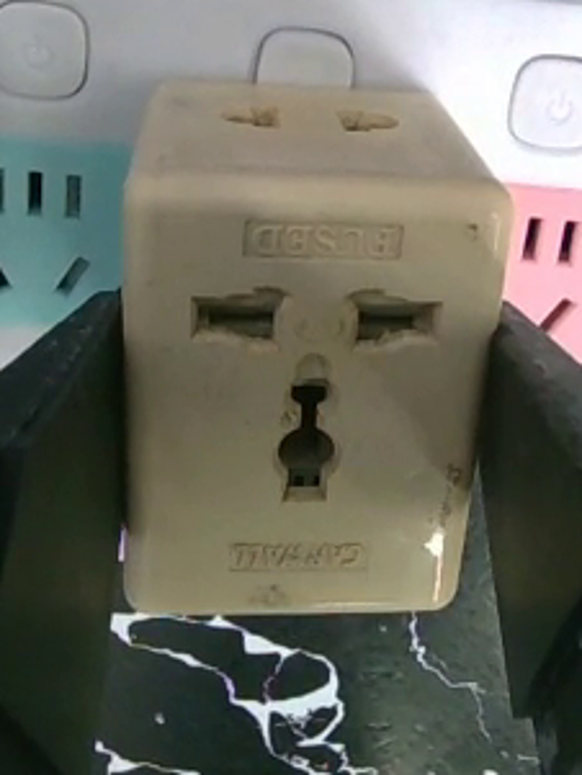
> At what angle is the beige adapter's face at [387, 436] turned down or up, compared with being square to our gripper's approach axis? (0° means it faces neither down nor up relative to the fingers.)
up by 31 degrees
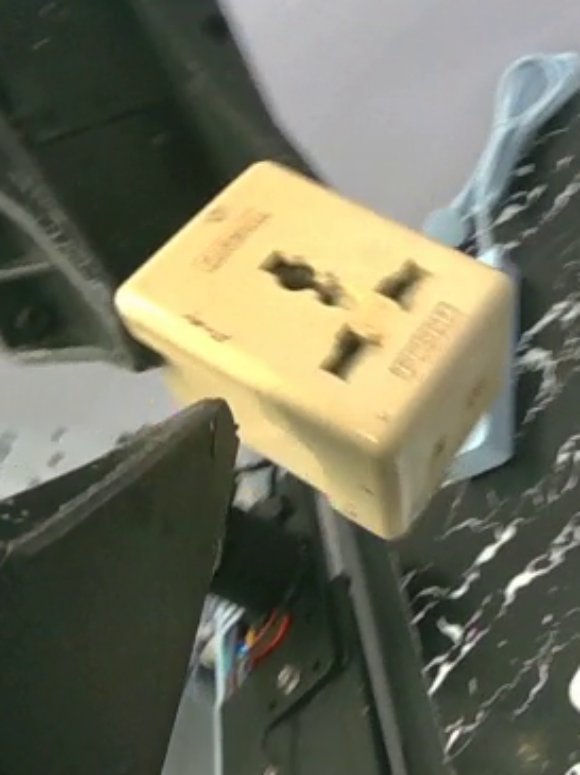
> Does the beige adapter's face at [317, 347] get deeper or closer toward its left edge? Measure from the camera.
deeper
